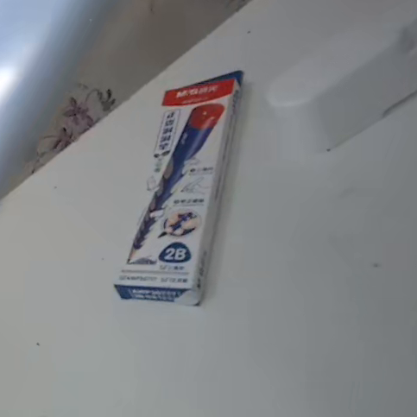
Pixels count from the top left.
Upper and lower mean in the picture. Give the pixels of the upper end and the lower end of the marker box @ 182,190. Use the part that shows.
204,68 and 160,309
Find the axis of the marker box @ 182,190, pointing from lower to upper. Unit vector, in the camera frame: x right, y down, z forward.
x=0.11, y=-0.77, z=0.62
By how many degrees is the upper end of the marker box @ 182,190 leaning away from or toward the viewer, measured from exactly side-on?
41° away from the viewer.
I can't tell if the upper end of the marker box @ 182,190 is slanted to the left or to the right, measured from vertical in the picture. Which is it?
To the right.
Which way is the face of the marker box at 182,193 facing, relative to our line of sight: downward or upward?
Upward.
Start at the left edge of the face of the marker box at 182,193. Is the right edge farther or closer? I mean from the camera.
Closer.
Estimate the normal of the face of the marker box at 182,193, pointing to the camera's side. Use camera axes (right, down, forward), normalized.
x=-0.31, y=-0.62, z=-0.72
